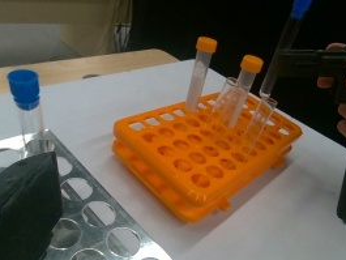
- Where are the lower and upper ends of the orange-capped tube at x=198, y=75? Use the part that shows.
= x=189, y=110 and x=208, y=37
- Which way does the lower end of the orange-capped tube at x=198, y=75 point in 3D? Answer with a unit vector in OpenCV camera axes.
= (-0.20, 0.85, 0.48)
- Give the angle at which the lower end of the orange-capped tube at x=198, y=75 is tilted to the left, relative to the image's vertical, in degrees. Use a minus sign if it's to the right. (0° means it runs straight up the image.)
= 15
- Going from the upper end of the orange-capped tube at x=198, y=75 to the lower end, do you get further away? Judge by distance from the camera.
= Yes
